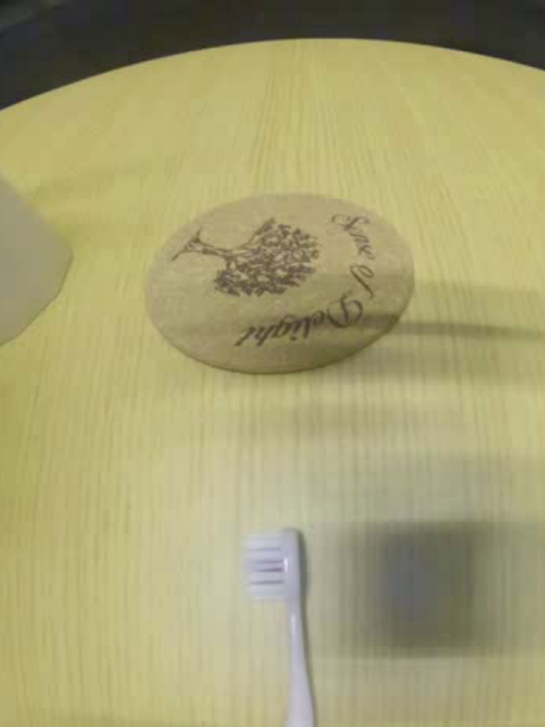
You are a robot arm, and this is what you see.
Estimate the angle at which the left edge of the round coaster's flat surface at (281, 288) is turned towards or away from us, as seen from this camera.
Away from us by 7°.
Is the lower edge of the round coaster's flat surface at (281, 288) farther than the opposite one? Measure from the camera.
No.
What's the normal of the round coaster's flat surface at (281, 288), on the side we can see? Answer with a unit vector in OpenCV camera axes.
(-0.11, -0.49, -0.87)
